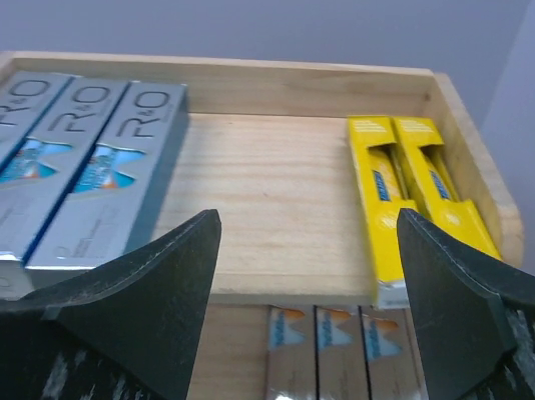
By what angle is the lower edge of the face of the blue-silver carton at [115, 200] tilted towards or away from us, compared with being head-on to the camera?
Towards us by 44°
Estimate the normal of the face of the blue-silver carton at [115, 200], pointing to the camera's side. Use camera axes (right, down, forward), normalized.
[-0.01, -0.67, -0.74]
